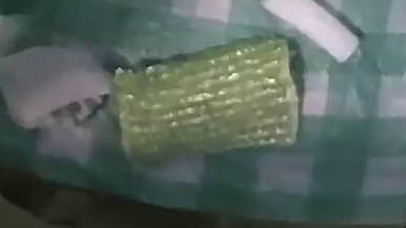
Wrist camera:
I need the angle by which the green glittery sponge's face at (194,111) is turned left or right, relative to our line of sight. 1 degree right.
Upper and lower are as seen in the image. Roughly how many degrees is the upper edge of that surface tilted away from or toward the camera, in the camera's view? 15 degrees toward.
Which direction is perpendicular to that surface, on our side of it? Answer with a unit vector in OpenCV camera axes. x=0.04, y=0.27, z=-0.96
